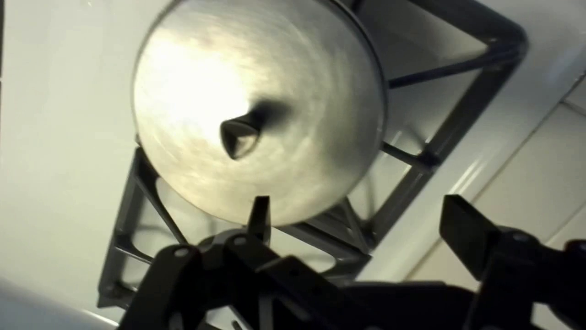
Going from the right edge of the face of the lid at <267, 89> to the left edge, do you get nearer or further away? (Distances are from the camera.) further away
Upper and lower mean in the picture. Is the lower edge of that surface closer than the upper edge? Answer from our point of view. no
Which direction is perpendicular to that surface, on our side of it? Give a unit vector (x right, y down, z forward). (-0.11, 0.39, -0.92)
